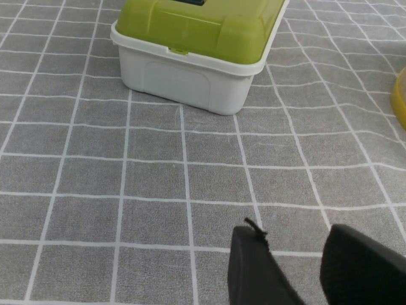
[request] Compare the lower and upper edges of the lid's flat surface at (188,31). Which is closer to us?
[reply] The upper edge.
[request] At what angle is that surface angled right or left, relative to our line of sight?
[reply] 17° left.
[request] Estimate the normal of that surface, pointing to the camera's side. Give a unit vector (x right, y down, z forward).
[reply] x=-0.26, y=0.56, z=-0.79
